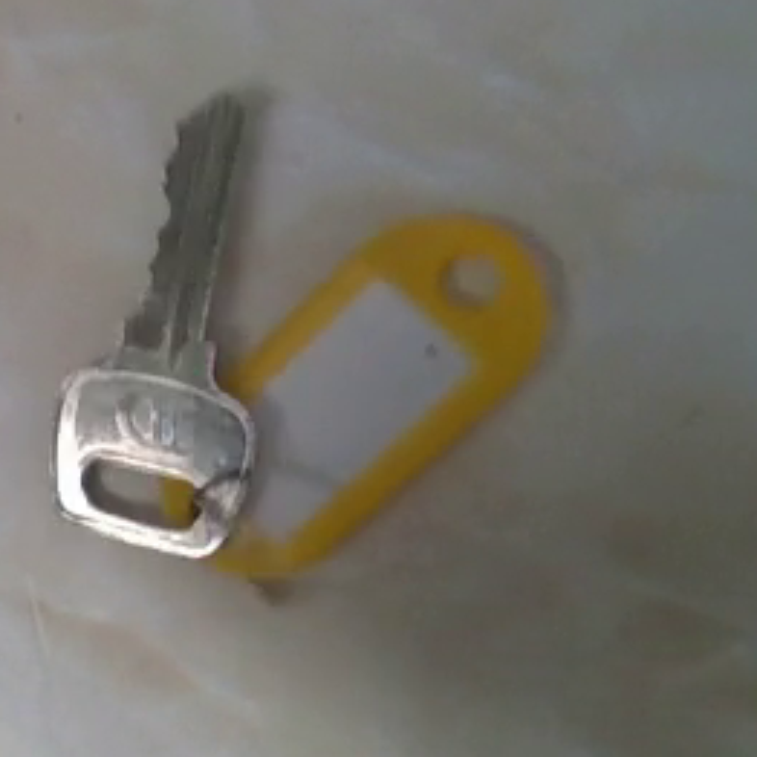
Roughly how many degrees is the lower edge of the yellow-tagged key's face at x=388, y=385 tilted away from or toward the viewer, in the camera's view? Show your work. Normal (right, down, forward): [0.02, 0.04, -1.00]
Result: Away from the viewer by 3°.
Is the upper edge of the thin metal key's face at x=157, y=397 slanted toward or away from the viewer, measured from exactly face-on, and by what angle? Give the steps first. Normal (right, down, forward): [0.03, 0.03, -1.00]
Result: Toward the viewer by 3°.
